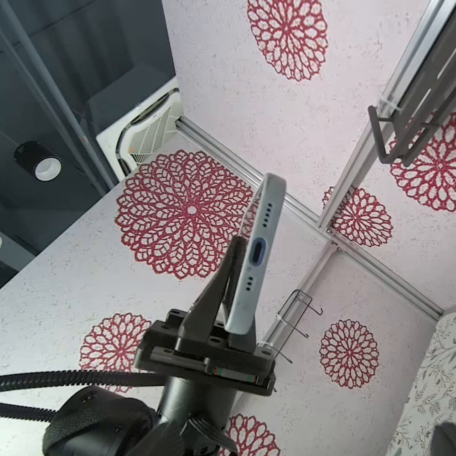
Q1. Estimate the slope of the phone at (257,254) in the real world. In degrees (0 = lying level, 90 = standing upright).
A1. 21°

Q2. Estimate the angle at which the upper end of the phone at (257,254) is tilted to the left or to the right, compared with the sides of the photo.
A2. to the right by 14°

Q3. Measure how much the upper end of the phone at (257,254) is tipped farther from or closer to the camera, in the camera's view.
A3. farther from the camera by 5°

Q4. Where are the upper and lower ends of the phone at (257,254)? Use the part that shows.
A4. (276,175) and (237,334)

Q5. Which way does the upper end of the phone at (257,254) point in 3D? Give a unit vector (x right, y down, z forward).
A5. (0.26, -0.95, 0.14)

